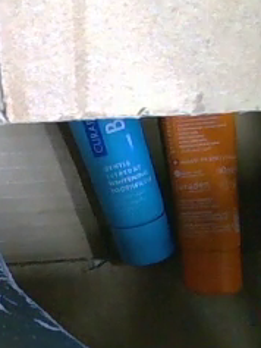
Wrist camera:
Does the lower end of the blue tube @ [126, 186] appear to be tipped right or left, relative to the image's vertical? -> right
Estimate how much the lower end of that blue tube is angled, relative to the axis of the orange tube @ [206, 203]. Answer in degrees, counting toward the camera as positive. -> -6
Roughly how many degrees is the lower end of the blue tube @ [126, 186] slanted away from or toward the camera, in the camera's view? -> 15° away from the camera
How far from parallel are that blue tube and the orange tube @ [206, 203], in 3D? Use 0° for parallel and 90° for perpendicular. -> 12°
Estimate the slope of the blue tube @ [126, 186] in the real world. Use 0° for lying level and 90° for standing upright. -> 2°
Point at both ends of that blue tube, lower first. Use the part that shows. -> [151, 264] and [102, 111]
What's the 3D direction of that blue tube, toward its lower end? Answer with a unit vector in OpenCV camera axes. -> (0.29, 0.93, 0.24)
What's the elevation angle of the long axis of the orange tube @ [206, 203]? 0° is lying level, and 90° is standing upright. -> 0°
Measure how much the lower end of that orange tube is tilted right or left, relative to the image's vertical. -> 6° right
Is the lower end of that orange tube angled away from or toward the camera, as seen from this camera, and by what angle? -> 11° away from the camera
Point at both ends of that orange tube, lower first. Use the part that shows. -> [216, 294] and [197, 114]
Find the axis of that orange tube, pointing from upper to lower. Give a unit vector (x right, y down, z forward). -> (0.11, 0.98, 0.14)
